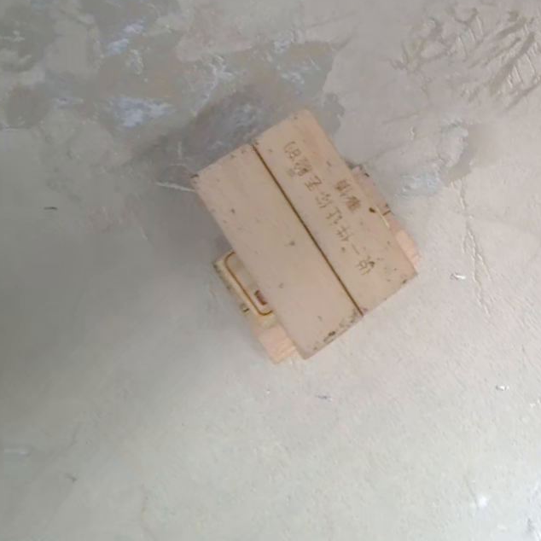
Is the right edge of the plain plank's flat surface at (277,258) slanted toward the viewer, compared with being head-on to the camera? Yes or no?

Yes

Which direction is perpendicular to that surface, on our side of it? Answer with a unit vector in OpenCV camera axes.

(-0.20, -0.11, -0.97)

